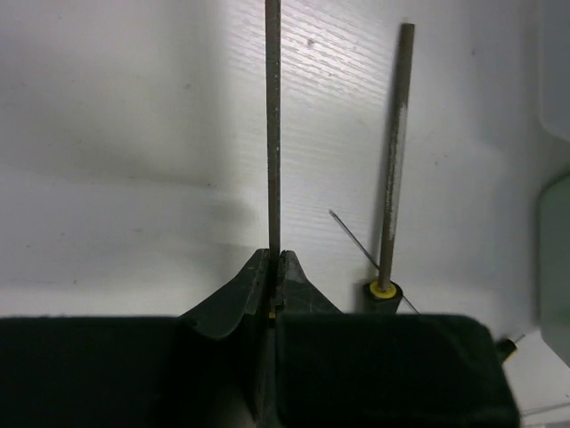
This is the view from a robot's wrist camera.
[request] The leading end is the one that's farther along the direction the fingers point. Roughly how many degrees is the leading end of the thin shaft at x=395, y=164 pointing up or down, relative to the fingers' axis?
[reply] Up by 69°
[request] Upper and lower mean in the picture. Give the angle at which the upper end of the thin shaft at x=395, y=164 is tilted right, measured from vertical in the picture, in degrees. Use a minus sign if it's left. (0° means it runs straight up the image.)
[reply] 5
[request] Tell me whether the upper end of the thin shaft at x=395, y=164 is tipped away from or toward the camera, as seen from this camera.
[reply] Toward
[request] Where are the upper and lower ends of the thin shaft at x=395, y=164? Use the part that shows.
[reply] x=407, y=23 and x=383, y=290
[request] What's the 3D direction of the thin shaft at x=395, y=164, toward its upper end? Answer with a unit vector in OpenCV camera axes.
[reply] [-0.07, -0.87, -0.48]
